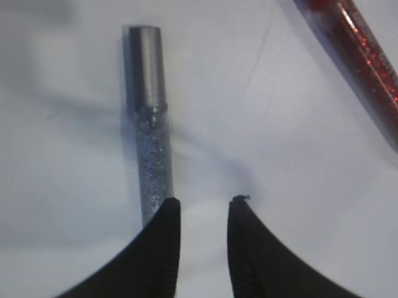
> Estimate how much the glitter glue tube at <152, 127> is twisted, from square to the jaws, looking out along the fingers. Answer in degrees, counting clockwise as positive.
-1
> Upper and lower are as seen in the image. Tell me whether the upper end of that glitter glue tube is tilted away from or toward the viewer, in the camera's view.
Toward
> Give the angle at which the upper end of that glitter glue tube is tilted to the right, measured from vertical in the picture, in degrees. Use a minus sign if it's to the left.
-4
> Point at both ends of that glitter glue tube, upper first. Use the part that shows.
<144, 26> and <158, 224>
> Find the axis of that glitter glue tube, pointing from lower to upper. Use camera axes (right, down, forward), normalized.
[-0.02, -0.94, -0.34]
